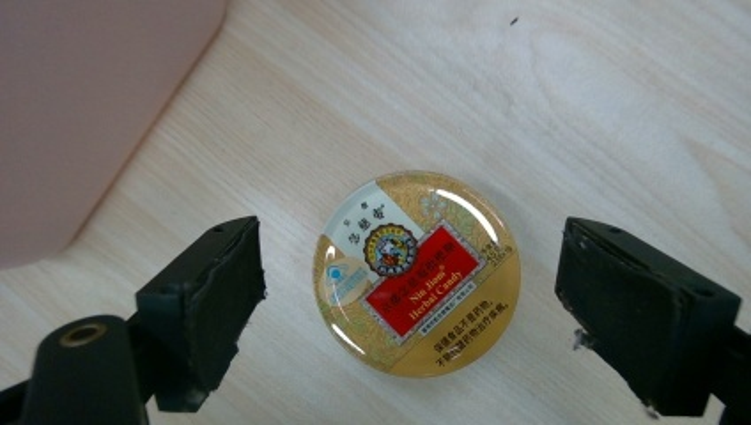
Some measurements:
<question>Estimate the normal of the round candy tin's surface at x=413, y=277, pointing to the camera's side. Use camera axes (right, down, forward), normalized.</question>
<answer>(-0.07, 0.00, -1.00)</answer>
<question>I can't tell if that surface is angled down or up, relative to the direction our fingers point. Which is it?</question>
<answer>Up</answer>
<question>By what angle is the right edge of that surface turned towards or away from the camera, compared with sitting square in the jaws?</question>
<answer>5° towards</answer>
